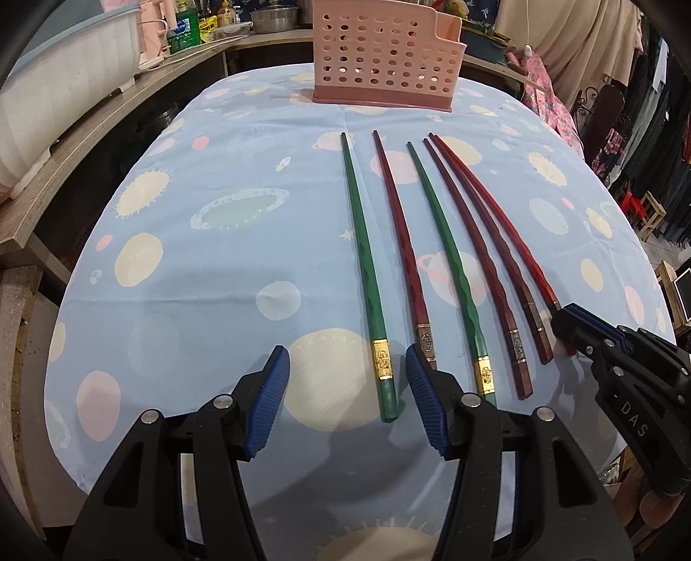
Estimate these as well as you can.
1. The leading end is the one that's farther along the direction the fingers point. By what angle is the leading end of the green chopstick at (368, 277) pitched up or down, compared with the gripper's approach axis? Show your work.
Ends: upper (342, 133); lower (390, 422)
Axis, lower to upper (right, down, forward): [-0.10, -0.86, 0.51]
Fingers: [-0.01, -0.27, 0.96]
Result: up by 44 degrees
